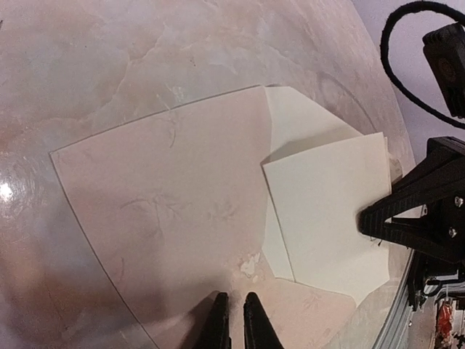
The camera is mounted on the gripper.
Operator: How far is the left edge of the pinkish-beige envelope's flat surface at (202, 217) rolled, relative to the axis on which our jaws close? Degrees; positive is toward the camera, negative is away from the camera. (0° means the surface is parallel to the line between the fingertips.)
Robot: 39
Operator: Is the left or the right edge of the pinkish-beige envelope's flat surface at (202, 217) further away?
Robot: Right
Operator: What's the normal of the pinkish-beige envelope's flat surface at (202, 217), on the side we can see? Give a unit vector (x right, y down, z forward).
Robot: (0.62, -0.18, -0.76)
